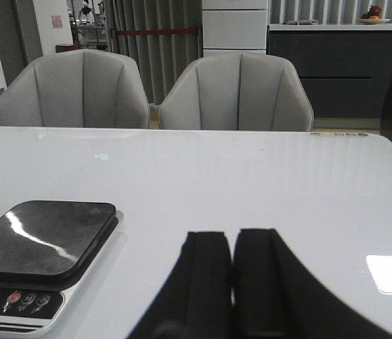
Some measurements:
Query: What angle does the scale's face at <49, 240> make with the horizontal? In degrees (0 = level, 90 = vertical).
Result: 1 degree.
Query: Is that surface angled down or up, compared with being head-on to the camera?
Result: Up.
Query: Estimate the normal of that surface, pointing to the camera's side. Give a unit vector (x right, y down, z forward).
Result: [-0.05, -0.91, -0.41]
